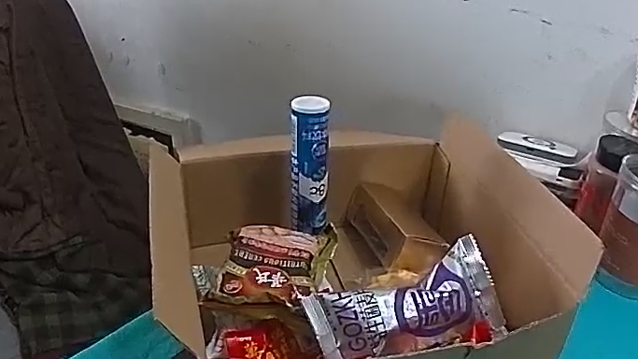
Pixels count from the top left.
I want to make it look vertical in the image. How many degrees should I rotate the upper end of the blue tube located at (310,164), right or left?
0°
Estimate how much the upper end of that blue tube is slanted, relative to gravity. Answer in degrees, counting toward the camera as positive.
0
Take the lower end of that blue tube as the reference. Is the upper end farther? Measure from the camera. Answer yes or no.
no
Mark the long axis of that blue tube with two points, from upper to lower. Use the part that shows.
(310,95) and (309,234)
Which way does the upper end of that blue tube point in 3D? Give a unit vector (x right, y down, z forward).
(0.02, -0.88, -0.47)
